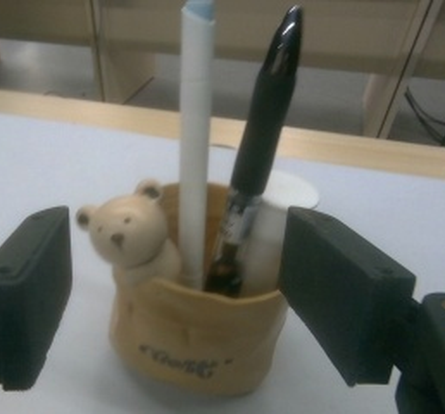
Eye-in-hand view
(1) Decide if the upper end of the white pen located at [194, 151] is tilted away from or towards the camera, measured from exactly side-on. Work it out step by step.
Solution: Ends: upper [197, 0]; lower [190, 288]
Axis, lower to upper (right, down, forward): [0.05, -0.92, -0.38]
Result: Towards the camera
